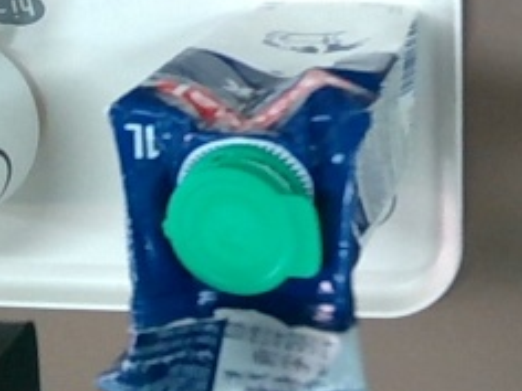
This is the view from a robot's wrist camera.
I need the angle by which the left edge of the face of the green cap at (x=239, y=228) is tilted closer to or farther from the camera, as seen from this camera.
Farther from the camera by 14°.
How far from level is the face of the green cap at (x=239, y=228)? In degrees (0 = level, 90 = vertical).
2°.
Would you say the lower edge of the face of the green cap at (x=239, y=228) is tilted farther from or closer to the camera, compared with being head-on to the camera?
Farther from the camera.
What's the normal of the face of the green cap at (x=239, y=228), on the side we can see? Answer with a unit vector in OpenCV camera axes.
(-0.19, 0.36, -0.91)
